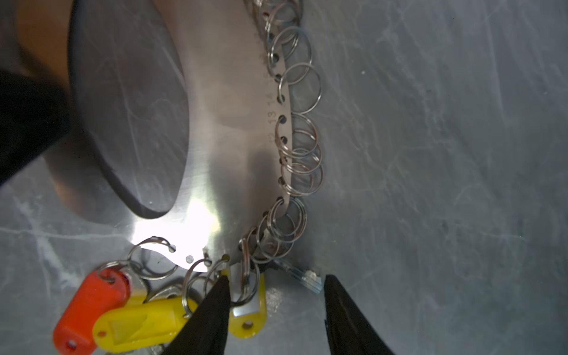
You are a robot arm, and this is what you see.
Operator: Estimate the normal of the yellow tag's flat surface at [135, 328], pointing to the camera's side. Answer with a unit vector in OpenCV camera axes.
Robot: (0.14, 0.03, -0.99)
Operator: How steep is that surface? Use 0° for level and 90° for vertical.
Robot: 4 deg.
